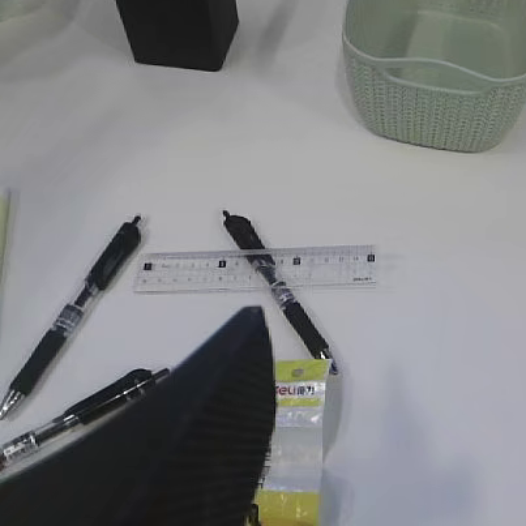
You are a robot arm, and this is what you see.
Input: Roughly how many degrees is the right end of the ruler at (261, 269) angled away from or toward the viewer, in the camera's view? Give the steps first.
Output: Ends: right (375, 262); left (135, 277)
Axis, left to right (right, down, forward): [0.99, -0.05, -0.13]
Result: 8° toward
